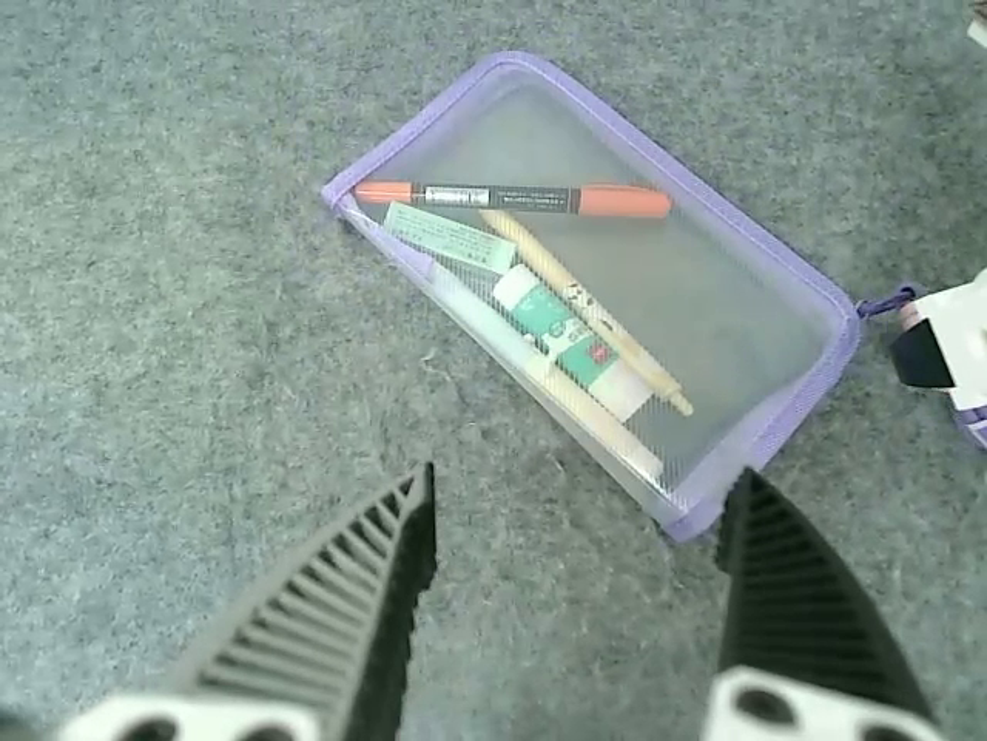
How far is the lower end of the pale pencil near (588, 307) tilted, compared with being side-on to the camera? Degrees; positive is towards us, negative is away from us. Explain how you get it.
Ends: lower (691, 412); upper (486, 204)
Axis, upper to lower (right, down, forward): x=0.67, y=0.72, z=-0.16
Result: 8
